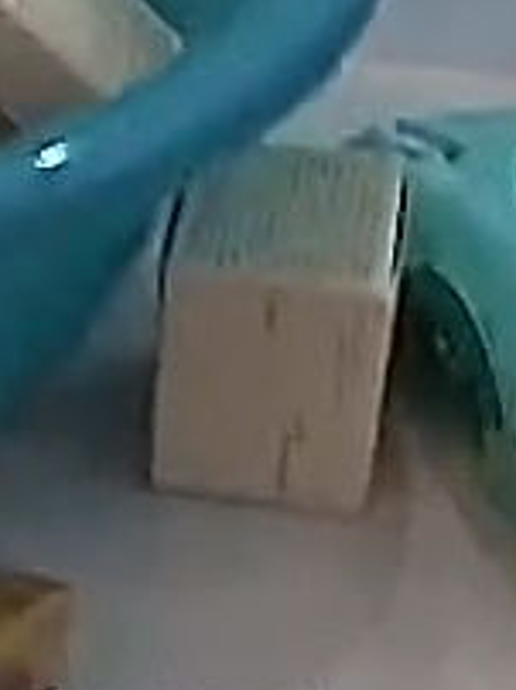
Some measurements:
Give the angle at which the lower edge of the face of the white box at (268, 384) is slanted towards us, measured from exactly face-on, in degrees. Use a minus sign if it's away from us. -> -34
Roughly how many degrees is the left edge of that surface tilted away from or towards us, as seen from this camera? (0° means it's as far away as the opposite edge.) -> away by 7 degrees
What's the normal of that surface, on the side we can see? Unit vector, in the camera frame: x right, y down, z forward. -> (-0.10, 0.54, -0.84)
